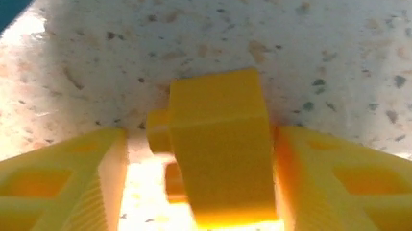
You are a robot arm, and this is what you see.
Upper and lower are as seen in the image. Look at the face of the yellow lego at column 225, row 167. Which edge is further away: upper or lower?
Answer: lower
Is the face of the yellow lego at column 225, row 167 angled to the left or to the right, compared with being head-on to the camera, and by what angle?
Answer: 5 degrees right
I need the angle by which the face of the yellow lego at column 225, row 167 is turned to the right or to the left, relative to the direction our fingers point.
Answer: 0 degrees
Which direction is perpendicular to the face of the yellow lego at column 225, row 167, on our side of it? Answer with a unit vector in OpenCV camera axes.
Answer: (0.03, 0.65, -0.76)
